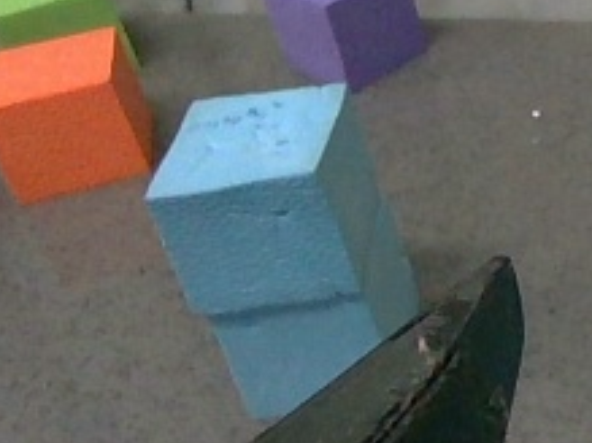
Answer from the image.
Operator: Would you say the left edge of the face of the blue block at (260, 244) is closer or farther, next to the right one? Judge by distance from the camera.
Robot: Farther
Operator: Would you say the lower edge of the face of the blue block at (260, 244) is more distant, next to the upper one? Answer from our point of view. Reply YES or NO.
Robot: YES
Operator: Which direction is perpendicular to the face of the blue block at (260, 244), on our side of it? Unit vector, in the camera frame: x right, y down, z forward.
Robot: x=-0.14, y=0.66, z=-0.74
